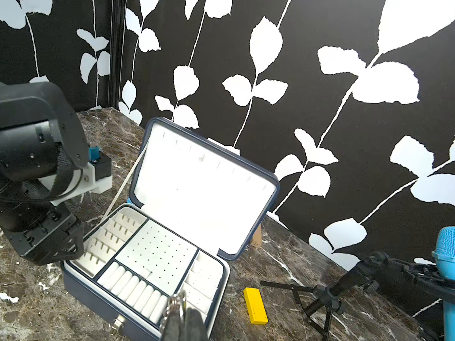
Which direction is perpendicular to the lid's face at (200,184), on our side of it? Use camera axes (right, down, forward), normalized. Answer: (-0.02, 0.27, -0.96)
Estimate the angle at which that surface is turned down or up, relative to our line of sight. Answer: 19° down.
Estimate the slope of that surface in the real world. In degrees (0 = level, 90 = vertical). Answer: 76°.
